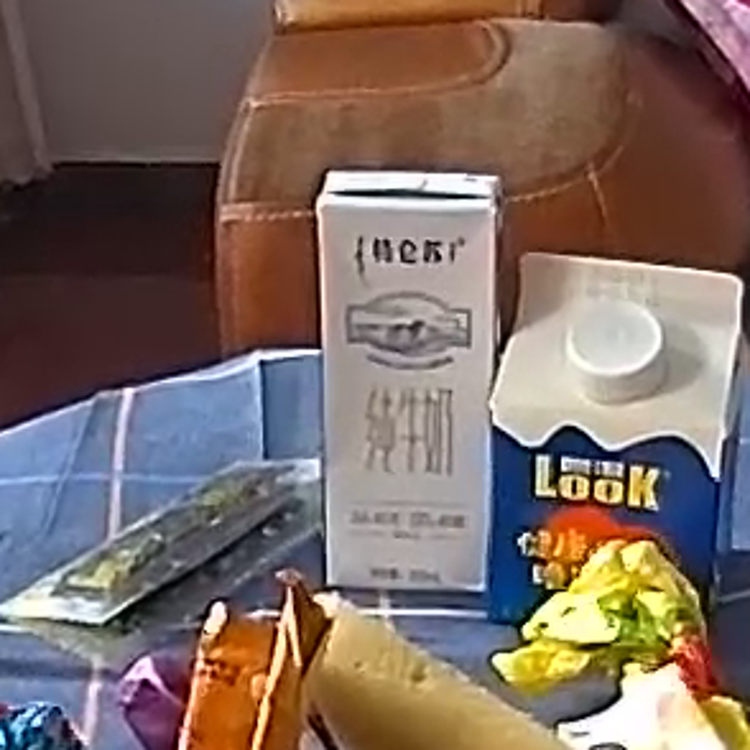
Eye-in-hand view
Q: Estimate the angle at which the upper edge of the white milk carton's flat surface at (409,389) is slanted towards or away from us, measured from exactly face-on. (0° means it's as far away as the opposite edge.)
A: towards by 21°
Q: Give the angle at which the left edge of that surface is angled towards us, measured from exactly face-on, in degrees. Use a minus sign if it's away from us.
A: -4
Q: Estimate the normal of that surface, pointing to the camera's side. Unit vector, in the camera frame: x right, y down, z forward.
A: x=-0.09, y=0.35, z=-0.93
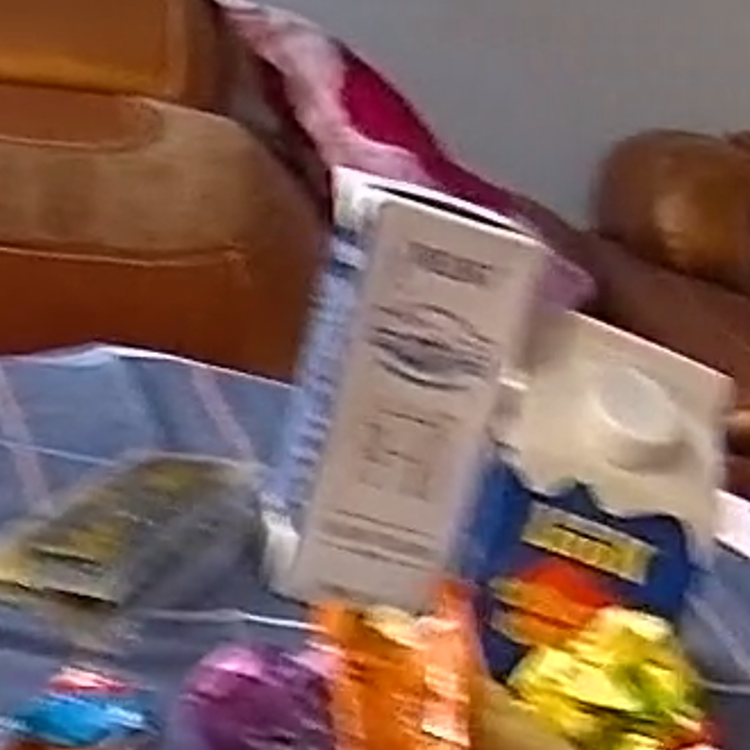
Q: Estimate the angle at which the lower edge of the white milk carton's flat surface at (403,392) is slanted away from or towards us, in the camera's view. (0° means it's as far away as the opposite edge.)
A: away by 19°
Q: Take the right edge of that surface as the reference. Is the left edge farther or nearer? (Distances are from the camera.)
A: nearer
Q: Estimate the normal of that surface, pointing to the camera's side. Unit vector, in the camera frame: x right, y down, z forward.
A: x=0.21, y=0.31, z=-0.93
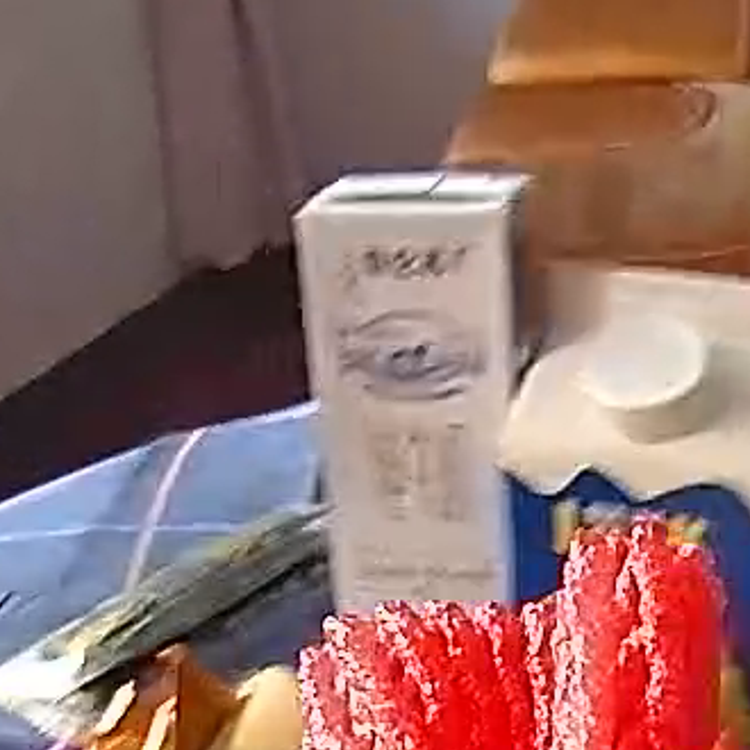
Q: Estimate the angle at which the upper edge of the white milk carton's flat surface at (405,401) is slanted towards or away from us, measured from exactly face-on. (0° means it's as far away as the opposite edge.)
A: towards by 21°
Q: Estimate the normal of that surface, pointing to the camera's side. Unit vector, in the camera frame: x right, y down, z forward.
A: x=-0.28, y=0.33, z=-0.90
